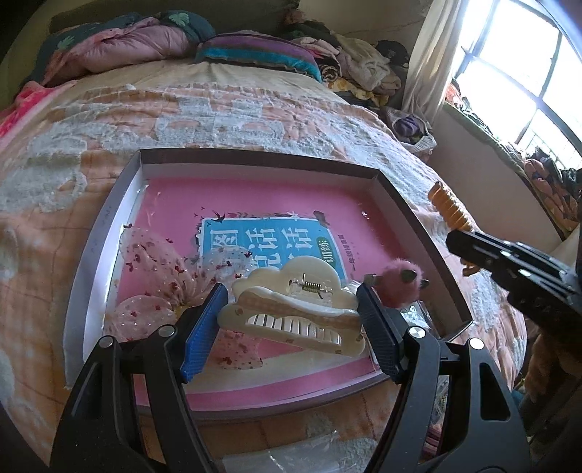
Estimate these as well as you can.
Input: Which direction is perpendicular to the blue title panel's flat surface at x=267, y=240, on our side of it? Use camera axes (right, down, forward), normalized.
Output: (0.22, -0.67, -0.71)
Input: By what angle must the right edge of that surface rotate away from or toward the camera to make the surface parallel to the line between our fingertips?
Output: turn it 12 deg toward the camera
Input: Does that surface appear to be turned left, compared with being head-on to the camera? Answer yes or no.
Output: no
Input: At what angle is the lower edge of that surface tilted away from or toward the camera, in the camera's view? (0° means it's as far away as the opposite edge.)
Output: 41 deg toward the camera
